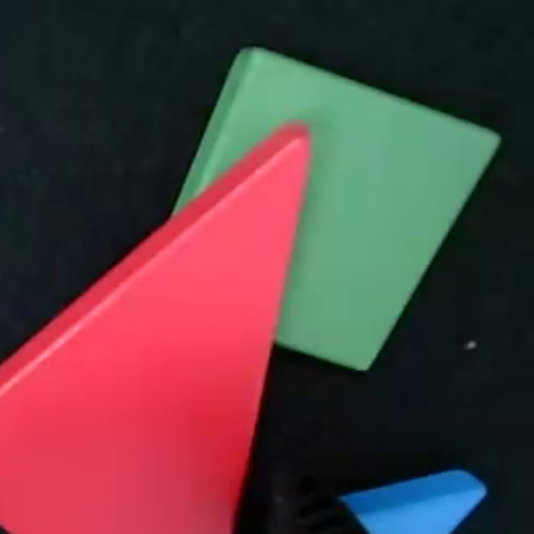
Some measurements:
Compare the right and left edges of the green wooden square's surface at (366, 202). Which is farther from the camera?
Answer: The right edge
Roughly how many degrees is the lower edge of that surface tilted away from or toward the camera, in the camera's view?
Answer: Away from the camera by 10°
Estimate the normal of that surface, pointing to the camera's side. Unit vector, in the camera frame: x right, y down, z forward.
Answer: (0.32, 0.23, -0.92)
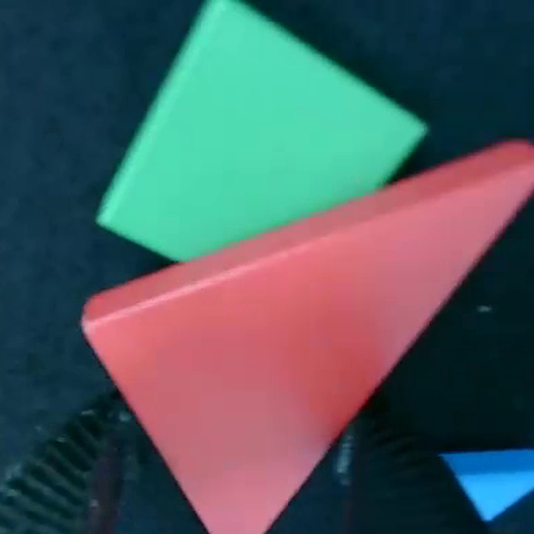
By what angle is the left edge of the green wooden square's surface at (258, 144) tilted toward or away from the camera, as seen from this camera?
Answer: Toward the camera by 7°
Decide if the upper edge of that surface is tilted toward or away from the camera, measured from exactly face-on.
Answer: Toward the camera
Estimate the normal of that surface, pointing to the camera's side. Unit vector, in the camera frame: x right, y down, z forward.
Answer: (0.12, 0.45, -0.88)
